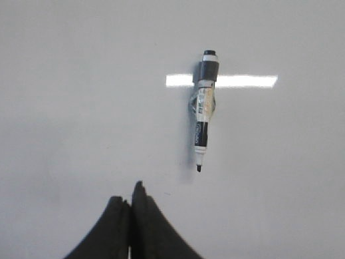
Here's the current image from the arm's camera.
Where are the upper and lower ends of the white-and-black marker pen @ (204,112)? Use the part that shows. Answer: (210,50) and (198,171)
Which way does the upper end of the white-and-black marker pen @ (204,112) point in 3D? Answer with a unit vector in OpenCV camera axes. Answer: [0.09, -0.99, -0.05]
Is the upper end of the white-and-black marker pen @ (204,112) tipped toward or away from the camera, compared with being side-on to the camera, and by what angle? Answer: 0 degrees.
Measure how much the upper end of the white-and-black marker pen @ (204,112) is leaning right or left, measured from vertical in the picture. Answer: 6 degrees right.
